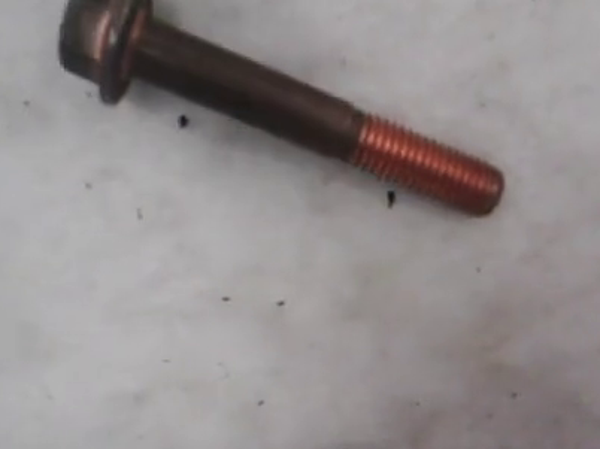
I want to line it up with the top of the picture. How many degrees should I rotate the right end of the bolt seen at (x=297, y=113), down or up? Turn it up by 22 degrees
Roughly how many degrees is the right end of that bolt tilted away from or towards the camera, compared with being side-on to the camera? Away by 2 degrees
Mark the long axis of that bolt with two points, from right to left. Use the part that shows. (x=501, y=196) and (x=64, y=16)
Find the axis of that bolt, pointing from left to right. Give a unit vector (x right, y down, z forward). x=0.94, y=0.34, z=0.08
